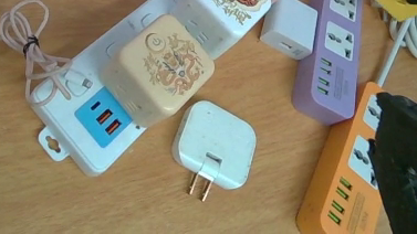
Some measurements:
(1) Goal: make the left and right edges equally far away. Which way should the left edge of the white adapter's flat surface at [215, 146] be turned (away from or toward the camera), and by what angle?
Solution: turn it away from the camera by 25 deg
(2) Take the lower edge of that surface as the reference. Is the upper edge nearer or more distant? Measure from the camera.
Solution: more distant
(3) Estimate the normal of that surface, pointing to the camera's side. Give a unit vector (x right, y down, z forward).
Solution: [0.41, -0.22, -0.89]
